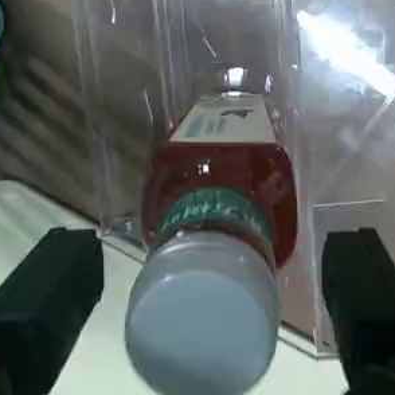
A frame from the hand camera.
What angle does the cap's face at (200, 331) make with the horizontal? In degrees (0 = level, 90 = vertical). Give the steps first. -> Normal (right, down, forward): x=-0.12, y=0.31, z=-0.94
Up: x=-0.11, y=0.35, z=-0.93
Result: 3 deg.
